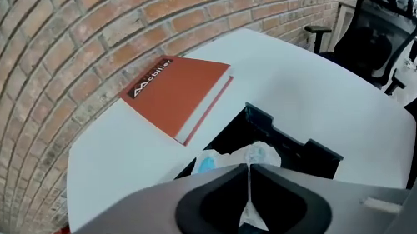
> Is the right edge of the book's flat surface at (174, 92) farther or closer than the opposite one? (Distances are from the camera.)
Closer
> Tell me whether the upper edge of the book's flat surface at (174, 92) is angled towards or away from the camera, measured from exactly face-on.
Away
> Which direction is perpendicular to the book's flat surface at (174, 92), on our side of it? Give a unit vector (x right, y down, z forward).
x=-0.33, y=-0.50, z=-0.81
